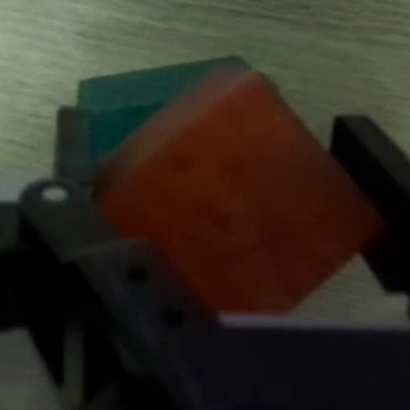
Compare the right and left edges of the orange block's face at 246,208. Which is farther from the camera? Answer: Right.
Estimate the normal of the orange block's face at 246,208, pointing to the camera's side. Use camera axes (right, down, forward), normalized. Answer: (0.22, -0.08, -0.97)
